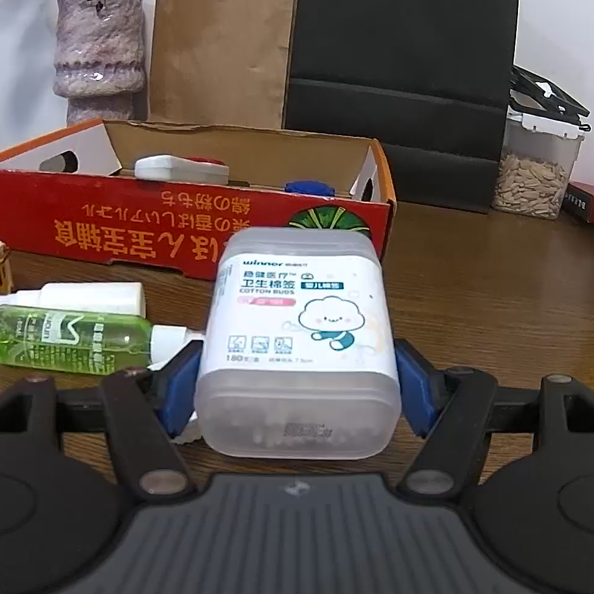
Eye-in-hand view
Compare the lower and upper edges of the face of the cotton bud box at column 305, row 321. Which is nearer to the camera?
The lower edge
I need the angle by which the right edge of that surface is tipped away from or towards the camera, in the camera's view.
Away from the camera by 2°
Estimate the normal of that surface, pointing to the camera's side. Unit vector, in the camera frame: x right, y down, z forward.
[0.01, -0.75, -0.66]
